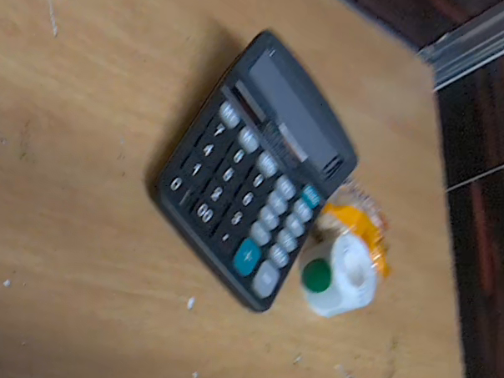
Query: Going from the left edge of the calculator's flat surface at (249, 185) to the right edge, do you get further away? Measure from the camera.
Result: yes
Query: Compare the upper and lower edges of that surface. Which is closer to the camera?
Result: lower
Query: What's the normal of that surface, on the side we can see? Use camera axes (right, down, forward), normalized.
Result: [0.70, -0.27, -0.66]
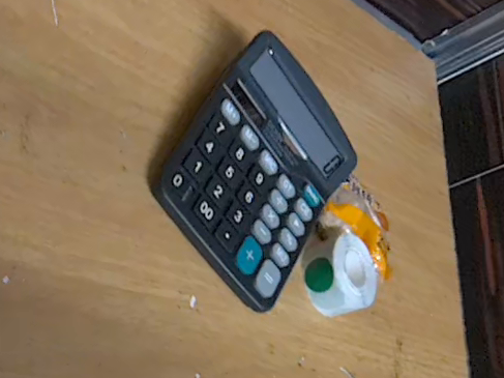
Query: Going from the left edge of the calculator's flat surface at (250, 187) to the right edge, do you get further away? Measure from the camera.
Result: yes
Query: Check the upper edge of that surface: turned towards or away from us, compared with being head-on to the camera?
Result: away
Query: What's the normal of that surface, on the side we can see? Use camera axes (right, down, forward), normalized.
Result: [0.70, -0.23, -0.68]
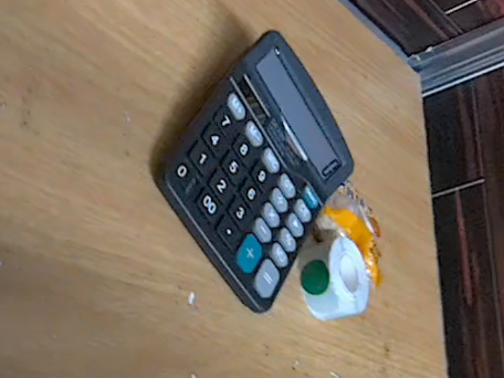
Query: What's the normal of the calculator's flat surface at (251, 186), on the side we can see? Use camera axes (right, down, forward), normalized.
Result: [0.73, -0.18, -0.66]
